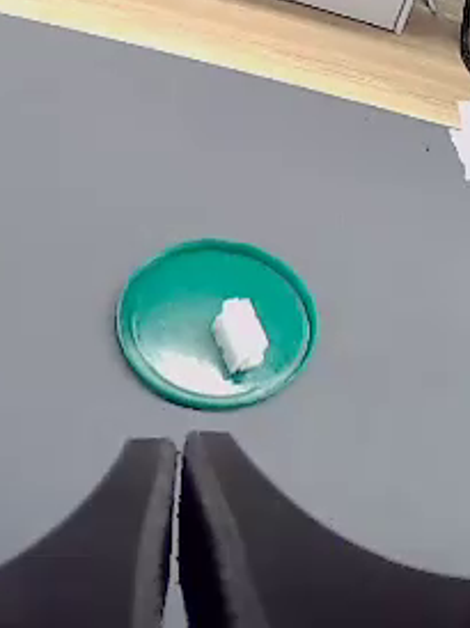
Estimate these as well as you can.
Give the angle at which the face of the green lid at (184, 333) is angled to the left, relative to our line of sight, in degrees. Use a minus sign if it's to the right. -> -8
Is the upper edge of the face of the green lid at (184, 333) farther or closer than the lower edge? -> Farther.
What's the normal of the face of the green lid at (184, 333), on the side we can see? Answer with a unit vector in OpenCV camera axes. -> [0.19, -0.48, -0.86]
